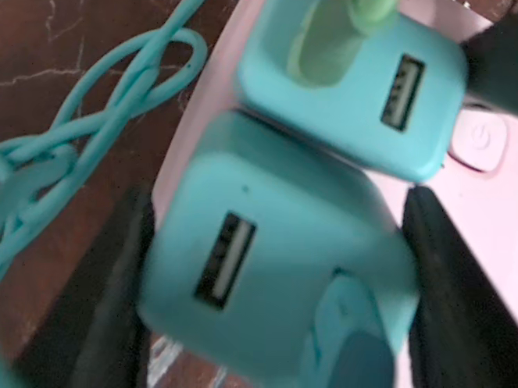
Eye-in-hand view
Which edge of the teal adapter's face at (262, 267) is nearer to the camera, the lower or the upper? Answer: upper
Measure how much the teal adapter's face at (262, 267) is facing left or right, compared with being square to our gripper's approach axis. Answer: 0°
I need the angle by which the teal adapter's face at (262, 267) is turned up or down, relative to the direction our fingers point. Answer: 38° up
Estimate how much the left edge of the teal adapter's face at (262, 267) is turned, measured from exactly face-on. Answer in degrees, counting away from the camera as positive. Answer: 2
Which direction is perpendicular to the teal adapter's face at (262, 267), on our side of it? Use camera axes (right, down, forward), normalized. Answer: x=-0.03, y=0.25, z=-0.97
